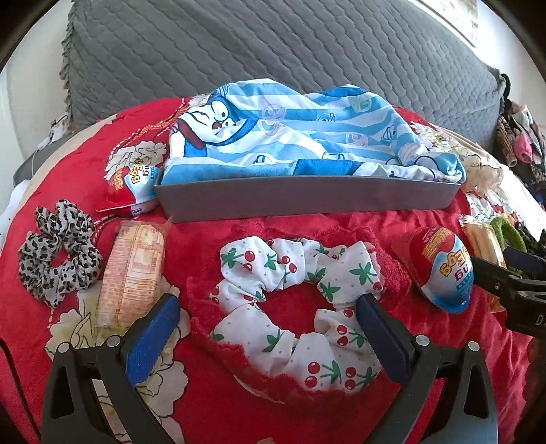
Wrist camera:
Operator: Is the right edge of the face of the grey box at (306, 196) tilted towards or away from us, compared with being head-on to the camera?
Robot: Away
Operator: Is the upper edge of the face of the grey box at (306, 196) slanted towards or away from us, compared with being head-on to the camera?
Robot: Towards
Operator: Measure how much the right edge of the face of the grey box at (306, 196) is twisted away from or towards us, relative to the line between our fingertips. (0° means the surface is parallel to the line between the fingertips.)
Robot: 5° away
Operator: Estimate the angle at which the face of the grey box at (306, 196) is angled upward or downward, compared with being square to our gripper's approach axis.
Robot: 30° down
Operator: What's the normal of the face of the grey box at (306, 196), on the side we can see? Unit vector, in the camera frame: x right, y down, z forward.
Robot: x=0.10, y=0.67, z=-0.74
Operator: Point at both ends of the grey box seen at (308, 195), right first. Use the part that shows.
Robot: (460, 198) and (155, 207)
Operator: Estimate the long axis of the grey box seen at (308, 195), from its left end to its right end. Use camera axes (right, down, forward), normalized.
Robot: x=1.00, y=-0.06, z=0.08
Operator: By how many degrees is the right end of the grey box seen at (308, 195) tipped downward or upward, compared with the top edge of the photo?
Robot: 2° up
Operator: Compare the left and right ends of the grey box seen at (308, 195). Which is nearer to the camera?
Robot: Left
